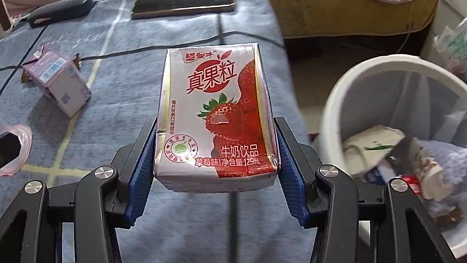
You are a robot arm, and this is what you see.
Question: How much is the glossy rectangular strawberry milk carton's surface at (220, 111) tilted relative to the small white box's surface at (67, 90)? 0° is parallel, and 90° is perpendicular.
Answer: 87 degrees.

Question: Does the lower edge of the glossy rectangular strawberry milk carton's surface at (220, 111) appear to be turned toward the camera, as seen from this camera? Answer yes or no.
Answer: Yes.

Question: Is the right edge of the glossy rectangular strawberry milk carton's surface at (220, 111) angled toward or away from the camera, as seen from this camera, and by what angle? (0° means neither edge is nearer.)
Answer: 6 degrees toward.

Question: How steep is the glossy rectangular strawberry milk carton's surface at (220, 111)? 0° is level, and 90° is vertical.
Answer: 12 degrees.

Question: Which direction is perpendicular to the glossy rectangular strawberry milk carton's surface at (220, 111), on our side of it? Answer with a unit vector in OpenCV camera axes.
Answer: [-0.04, -0.36, -0.93]

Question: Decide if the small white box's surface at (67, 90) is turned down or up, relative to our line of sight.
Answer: Down.

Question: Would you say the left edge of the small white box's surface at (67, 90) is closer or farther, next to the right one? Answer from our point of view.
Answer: Closer.

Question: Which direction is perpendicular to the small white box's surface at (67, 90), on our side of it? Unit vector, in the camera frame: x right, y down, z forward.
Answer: [0.89, 0.39, -0.26]

